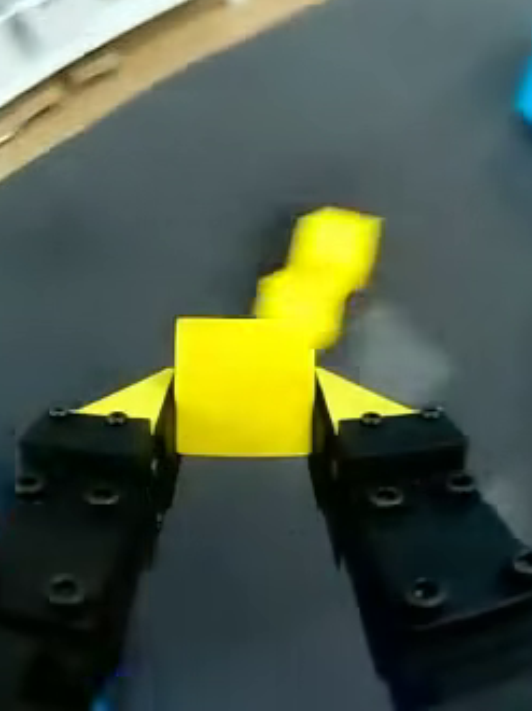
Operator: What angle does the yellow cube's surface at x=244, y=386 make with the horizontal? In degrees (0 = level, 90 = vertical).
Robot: 15°.
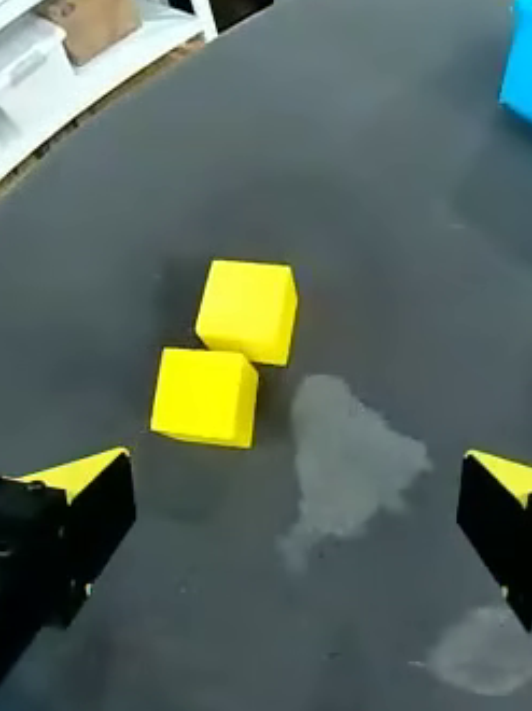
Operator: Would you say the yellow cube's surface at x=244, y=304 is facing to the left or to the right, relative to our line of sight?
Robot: To the left.
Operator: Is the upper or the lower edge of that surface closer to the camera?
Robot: The lower edge.
